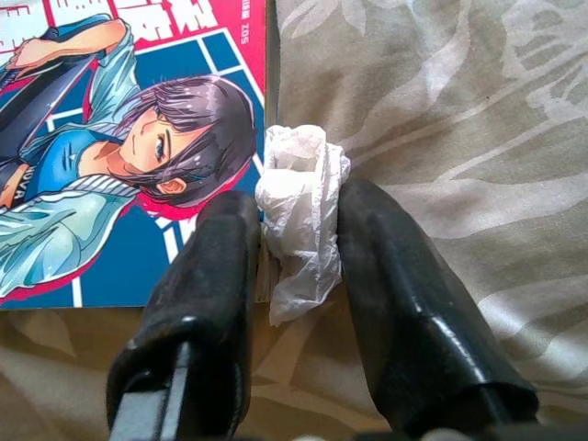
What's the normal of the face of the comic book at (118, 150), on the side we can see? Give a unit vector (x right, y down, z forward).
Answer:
[-0.29, -0.28, -0.91]
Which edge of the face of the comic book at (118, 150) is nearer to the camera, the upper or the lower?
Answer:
The lower edge.
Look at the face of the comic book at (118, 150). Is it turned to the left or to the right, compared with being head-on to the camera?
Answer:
To the left.
